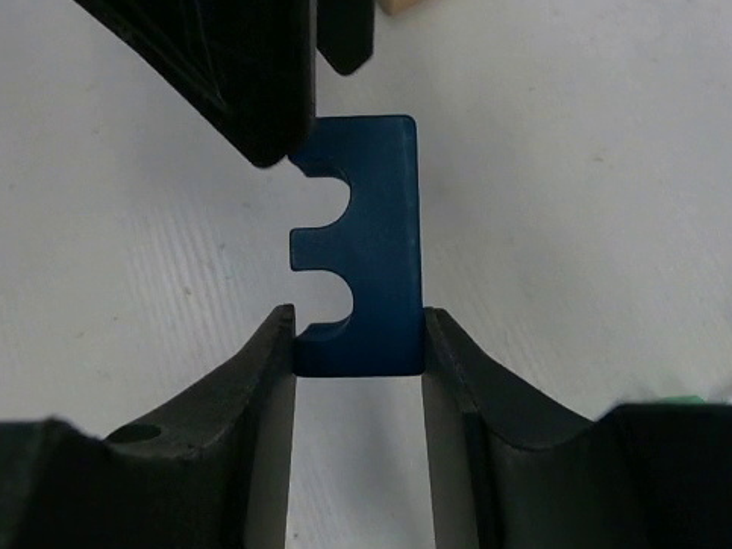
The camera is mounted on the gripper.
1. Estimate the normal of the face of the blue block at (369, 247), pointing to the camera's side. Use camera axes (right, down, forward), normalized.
[-0.12, 0.00, -0.99]
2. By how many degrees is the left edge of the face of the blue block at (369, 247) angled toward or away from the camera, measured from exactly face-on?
Away by 6 deg
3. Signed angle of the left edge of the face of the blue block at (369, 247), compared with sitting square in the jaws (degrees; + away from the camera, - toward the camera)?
6
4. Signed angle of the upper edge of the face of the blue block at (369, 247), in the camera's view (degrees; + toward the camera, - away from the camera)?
-3
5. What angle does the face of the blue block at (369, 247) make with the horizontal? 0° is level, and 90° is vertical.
16 deg
